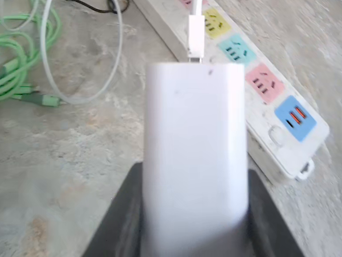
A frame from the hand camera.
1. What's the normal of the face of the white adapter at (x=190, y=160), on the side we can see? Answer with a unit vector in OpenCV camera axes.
x=-0.05, y=0.15, z=-0.99
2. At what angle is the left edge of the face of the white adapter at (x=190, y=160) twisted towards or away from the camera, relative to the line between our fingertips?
0 deg
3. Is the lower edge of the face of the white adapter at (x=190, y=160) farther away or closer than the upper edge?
farther away
